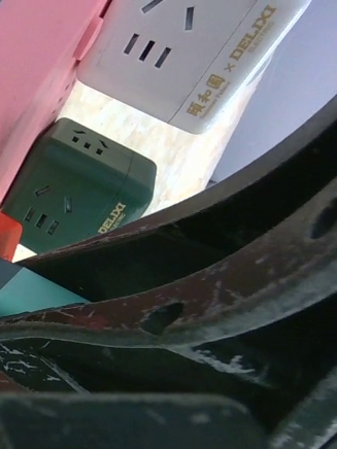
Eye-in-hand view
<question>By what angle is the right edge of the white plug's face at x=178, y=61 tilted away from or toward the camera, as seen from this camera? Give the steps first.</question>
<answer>Normal (right, down, forward): (0.04, 0.44, -0.90)
Result: away from the camera by 4°</answer>
